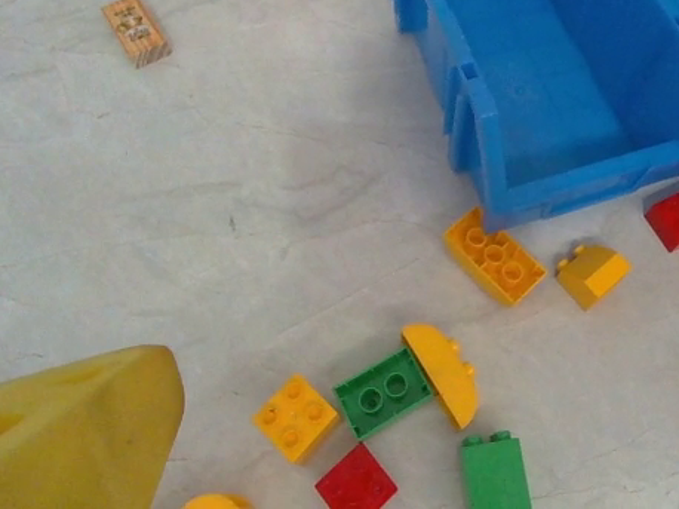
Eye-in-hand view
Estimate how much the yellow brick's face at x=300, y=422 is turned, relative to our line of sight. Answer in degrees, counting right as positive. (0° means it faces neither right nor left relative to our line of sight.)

-9

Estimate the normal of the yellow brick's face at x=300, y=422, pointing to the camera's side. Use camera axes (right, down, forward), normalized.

x=-0.10, y=-0.37, z=-0.92

